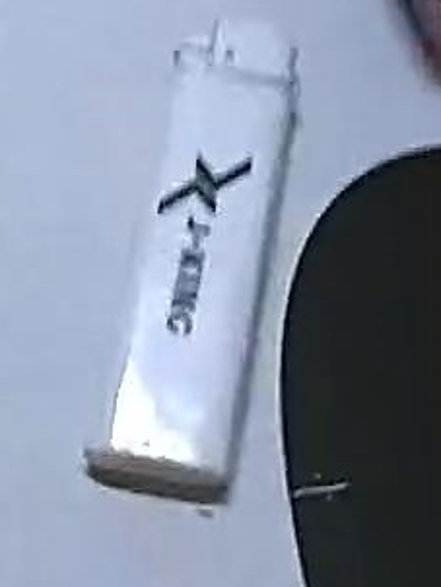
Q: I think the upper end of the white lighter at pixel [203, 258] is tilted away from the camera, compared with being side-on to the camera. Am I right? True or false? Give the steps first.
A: Ends: upper [241, 21]; lower [164, 495]
Axis, lower to upper (right, down, forward): (0.14, -0.91, 0.38)
Result: True
